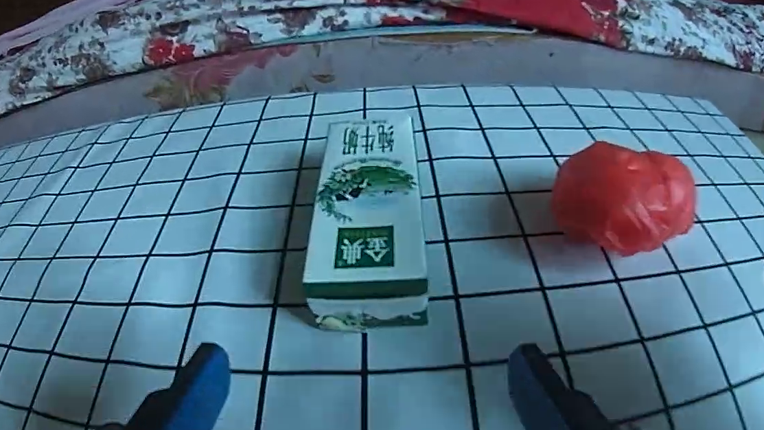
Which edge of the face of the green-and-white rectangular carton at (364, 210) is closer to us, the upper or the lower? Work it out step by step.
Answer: Normal (right, down, forward): x=-0.06, y=-0.72, z=-0.69
Result: The lower edge
